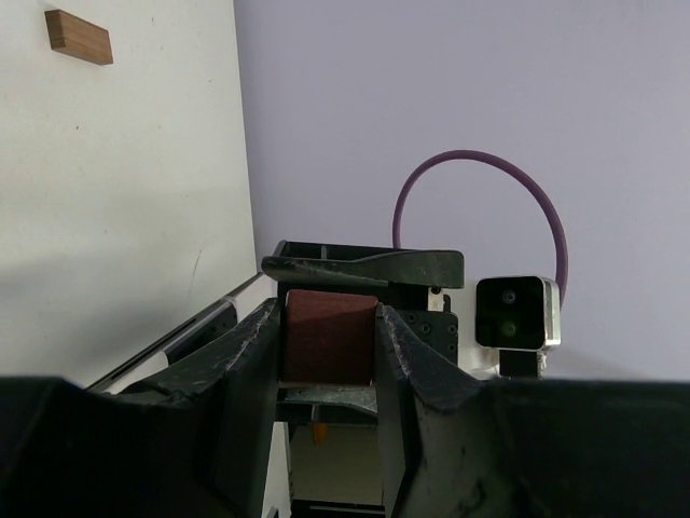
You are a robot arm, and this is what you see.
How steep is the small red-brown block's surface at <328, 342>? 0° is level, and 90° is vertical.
82°

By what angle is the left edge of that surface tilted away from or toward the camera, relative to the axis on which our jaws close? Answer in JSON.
{"direction": "none", "degrees": 0}

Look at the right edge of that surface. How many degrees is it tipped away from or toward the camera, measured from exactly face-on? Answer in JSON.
{"direction": "toward", "degrees": 2}

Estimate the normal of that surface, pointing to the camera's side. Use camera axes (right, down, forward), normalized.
[0.00, -0.23, -0.97]

